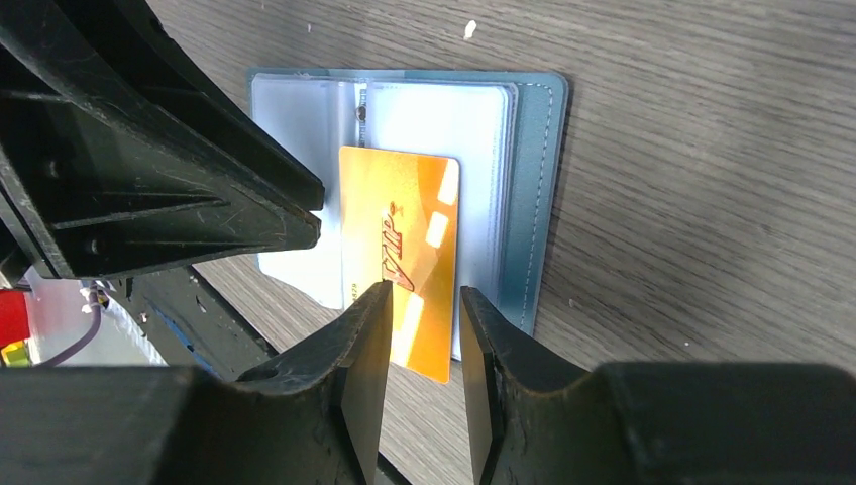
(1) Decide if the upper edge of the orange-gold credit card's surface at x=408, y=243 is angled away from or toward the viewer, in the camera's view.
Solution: Toward the viewer
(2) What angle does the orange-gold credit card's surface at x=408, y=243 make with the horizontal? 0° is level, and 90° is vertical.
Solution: 2°
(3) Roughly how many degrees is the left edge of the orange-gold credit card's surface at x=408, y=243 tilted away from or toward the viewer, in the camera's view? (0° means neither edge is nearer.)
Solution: Away from the viewer by 41°
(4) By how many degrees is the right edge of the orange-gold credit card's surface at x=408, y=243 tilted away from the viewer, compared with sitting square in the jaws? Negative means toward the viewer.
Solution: -36
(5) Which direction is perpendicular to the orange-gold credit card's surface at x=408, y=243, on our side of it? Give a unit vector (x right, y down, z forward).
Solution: (-0.60, 0.23, -0.77)
